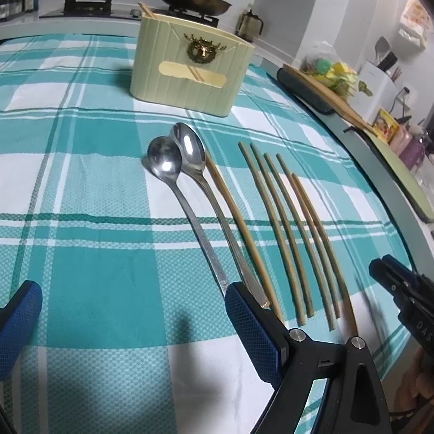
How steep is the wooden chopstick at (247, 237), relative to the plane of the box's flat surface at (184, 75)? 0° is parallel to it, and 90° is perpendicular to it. 78°
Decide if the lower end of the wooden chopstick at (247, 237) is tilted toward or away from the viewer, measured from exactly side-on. Toward
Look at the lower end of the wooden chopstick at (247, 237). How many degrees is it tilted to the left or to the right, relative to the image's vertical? Right by 24°
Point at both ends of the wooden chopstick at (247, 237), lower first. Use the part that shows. (281, 324) and (203, 153)
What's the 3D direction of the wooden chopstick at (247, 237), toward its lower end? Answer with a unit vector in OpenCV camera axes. (0.36, 0.80, -0.48)
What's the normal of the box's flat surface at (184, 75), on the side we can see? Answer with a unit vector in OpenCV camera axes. (0.18, 0.80, -0.58)
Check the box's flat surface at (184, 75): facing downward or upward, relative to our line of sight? Down
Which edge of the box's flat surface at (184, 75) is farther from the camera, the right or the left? Right
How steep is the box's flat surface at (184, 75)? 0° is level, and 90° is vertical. 90°
